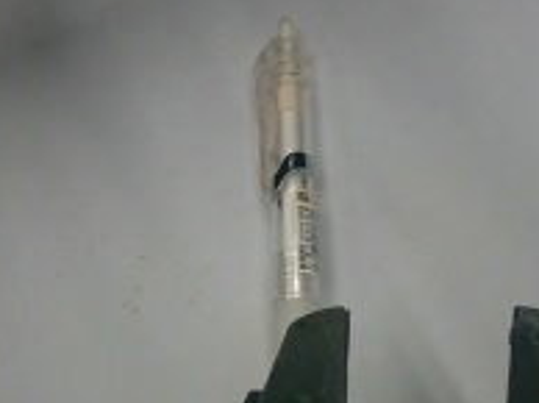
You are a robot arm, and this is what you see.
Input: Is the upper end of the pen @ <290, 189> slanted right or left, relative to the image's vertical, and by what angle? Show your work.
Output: Ends: upper <275, 20>; lower <303, 341>
Result: Left by 5 degrees.
